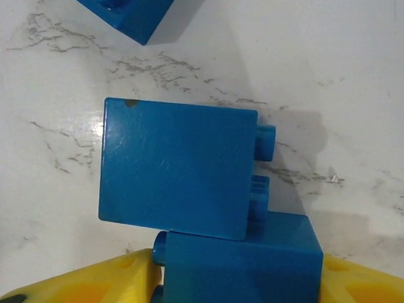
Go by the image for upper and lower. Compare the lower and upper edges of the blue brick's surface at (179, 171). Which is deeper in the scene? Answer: The lower edge
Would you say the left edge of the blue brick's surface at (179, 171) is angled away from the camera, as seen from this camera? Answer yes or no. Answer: Yes
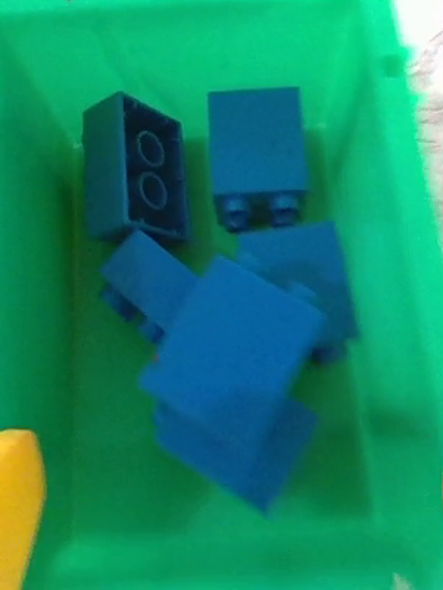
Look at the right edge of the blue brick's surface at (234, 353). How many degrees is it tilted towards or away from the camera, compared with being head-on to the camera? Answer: 1° towards the camera
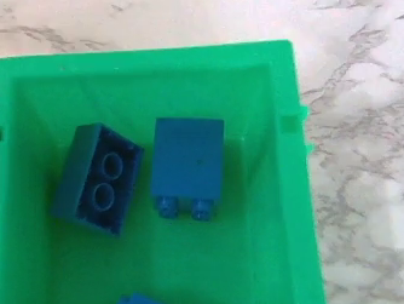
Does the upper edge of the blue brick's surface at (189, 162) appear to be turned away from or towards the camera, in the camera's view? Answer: Away from the camera
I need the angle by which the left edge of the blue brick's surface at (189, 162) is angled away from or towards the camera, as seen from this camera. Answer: 1° away from the camera
